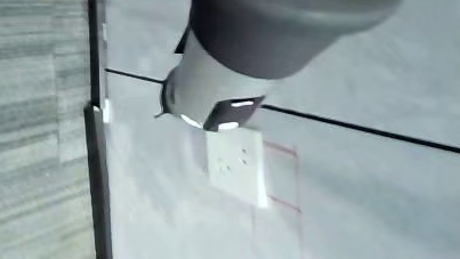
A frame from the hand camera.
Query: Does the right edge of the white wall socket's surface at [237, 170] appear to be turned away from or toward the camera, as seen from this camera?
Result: Toward
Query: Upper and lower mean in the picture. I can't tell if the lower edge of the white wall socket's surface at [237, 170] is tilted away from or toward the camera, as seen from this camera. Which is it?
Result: Away
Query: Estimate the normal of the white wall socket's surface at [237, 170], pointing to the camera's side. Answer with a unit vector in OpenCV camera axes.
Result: x=-0.67, y=0.27, z=-0.69
